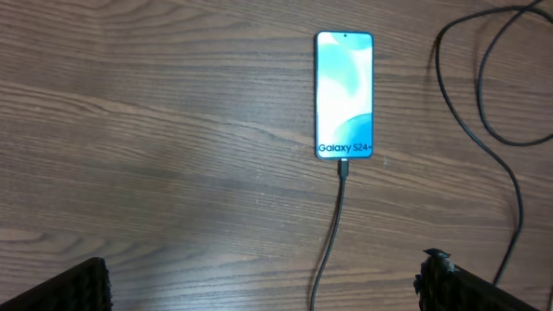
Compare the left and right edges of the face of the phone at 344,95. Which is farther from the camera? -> the right edge
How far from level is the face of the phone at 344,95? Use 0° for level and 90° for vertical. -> 1°
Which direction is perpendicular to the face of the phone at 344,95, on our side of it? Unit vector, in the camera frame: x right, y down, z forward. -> (0.20, 0.03, -0.98)
